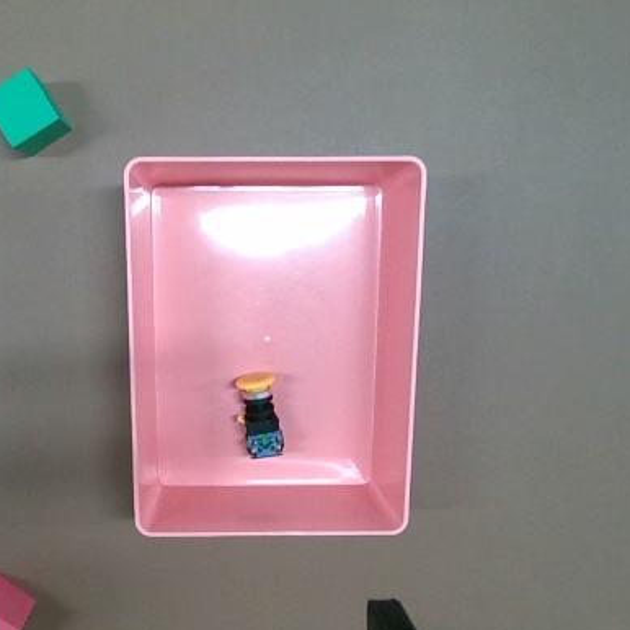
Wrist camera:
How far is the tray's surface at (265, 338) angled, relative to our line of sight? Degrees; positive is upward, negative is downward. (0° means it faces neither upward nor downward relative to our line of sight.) -8
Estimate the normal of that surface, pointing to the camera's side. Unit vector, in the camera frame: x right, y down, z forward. x=0.13, y=0.11, z=-0.99
